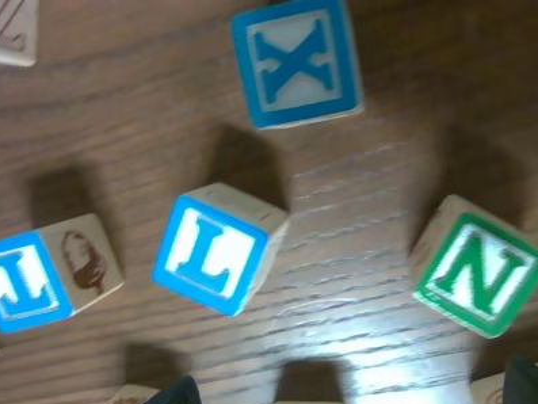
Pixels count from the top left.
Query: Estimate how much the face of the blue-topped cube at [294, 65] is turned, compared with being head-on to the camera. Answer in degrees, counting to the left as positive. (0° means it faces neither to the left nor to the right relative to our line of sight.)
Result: 12
